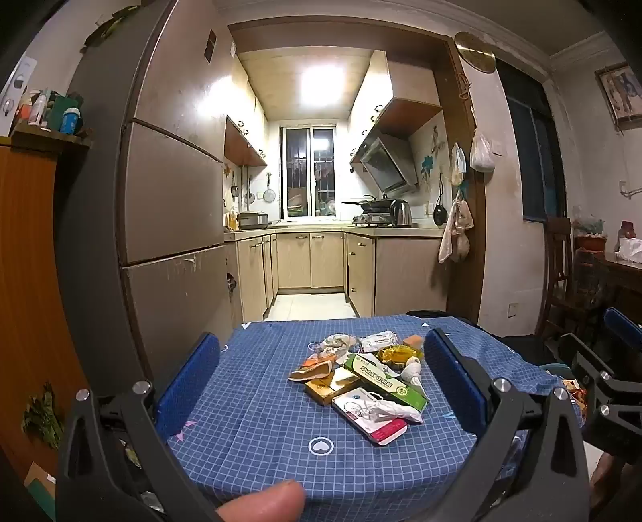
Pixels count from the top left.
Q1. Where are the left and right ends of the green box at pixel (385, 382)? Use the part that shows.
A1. (346, 357) and (425, 406)

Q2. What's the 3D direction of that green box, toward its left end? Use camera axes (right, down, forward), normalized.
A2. [-0.74, -0.37, 0.57]

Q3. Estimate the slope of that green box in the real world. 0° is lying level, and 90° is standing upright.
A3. 17 deg

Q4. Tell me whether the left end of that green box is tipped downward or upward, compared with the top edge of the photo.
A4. up

